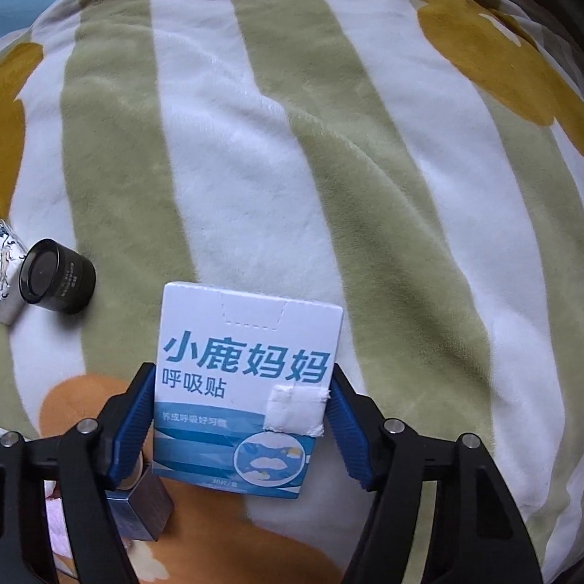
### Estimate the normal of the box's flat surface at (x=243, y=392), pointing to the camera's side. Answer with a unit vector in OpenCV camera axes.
x=0.09, y=-0.01, z=-1.00

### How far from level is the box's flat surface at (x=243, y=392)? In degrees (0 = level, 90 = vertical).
6 degrees

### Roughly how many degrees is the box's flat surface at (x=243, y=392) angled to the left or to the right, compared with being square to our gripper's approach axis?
left by 6 degrees

